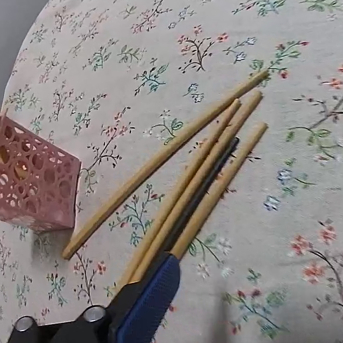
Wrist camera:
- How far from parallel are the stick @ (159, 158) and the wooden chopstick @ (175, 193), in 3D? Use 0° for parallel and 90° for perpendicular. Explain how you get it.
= Ends: right (267, 70); left (63, 258)
Axis, left to right (right, down, forward): (0.73, -0.63, -0.26)
Other ends: upper (240, 101); lower (119, 290)
Other axis, lower to upper: (0.56, -0.83, -0.04)
Result: 19°
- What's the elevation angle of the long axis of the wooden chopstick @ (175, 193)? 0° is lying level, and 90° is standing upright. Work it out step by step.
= Ends: lower (119, 290); upper (240, 101)
Axis, upper to lower (right, down, forward): (-0.56, 0.83, 0.04)
Up: (-0.55, -0.31, -0.78)
Result: 1°
